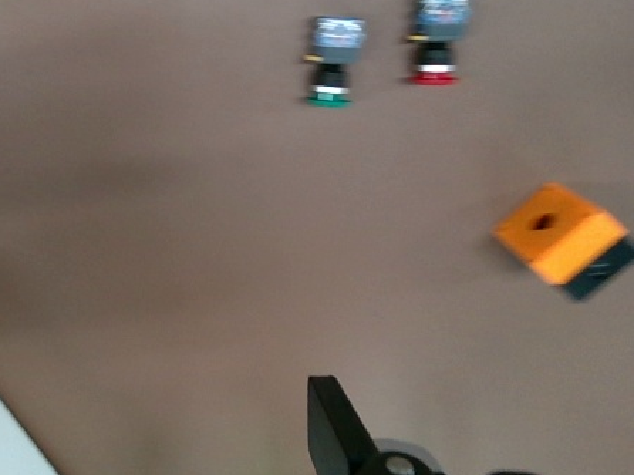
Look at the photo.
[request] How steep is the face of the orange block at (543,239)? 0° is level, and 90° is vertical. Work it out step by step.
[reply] Normal (right, down, forward): (-0.70, -0.57, -0.42)
Up: (0.19, 0.43, -0.88)
Result: 90°
